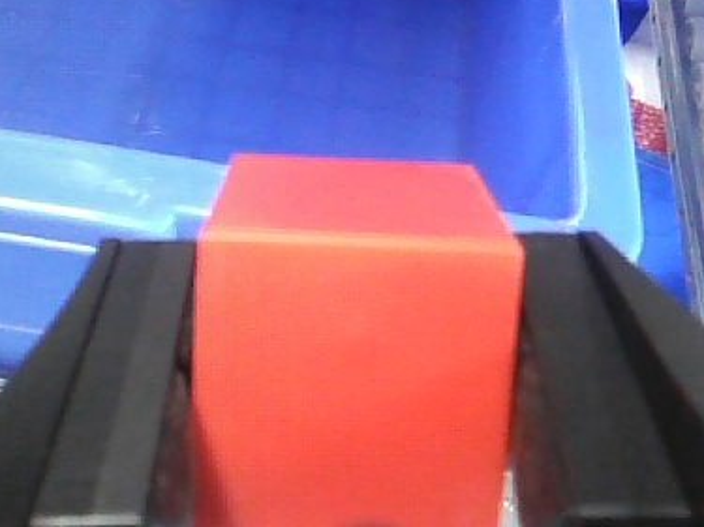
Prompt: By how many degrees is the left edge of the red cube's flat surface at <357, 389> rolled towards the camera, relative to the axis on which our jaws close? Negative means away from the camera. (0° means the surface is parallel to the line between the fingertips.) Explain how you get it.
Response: Normal (right, down, forward): [0.08, 0.52, -0.85]
Line between the fingertips: [1.00, 0.01, 0.03]
Result: 3

